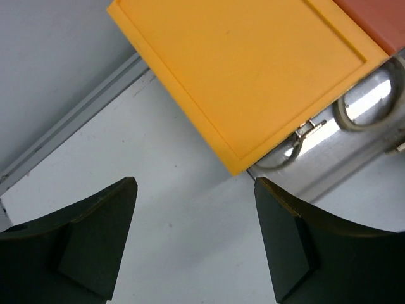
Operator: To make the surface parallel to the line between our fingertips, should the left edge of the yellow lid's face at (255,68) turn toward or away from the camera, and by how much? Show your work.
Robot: Normal (right, down, forward): x=-0.26, y=-0.04, z=-0.96
Line between the fingertips: x=1.00, y=-0.01, z=-0.01
Result: turn it 14° toward the camera
